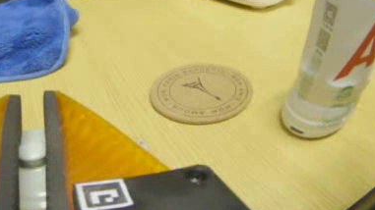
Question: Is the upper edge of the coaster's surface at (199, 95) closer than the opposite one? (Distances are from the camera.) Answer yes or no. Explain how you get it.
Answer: Normal (right, down, forward): (0.07, -0.74, -0.67)
Result: No.

